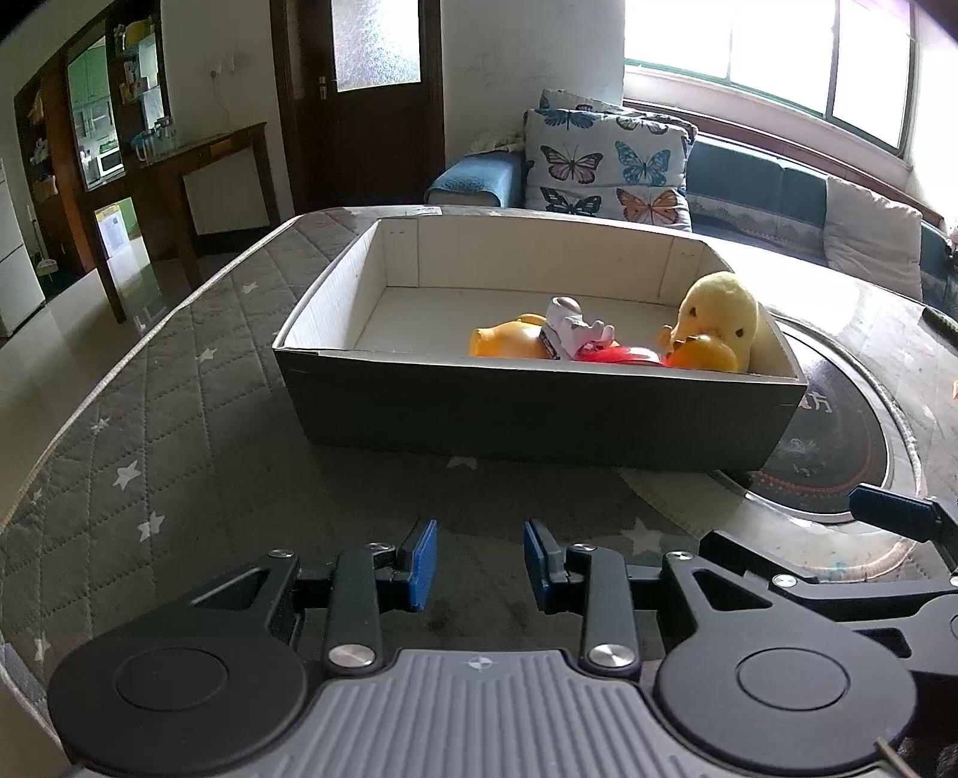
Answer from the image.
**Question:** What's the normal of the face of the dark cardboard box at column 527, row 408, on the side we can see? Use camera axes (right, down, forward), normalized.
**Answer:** x=-0.09, y=0.69, z=-0.72

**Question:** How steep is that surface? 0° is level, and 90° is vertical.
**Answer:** 87 deg

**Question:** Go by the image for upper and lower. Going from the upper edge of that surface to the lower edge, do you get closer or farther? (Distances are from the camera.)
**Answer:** farther

